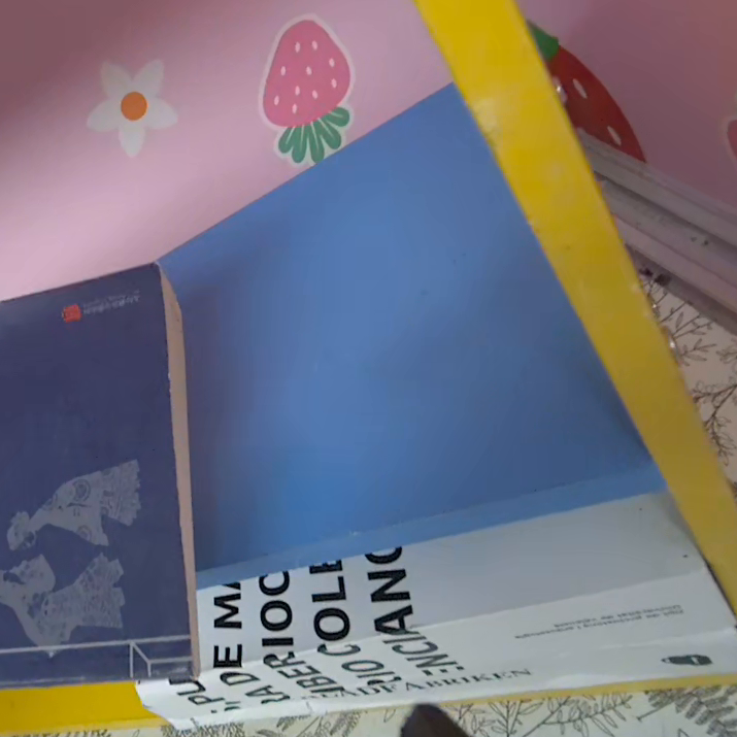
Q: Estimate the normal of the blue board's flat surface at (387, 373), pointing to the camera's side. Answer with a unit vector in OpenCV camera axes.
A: (-0.41, -0.60, -0.69)
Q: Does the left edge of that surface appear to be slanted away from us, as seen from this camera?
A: yep
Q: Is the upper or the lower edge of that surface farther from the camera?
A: upper
